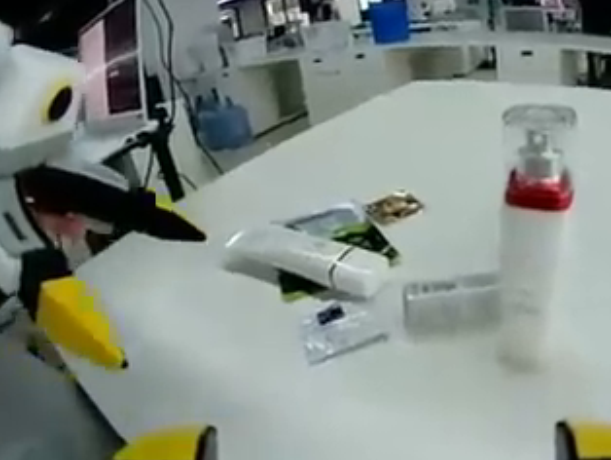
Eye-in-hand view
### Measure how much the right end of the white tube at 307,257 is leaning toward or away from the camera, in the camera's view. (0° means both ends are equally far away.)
43° toward the camera

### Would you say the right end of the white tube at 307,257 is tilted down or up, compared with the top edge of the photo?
Down

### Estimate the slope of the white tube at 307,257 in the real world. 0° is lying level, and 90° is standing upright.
1°

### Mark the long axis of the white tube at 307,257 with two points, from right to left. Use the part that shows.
385,281 and 230,232

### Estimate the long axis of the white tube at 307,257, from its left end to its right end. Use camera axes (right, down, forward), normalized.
[0.72, 0.18, -0.67]

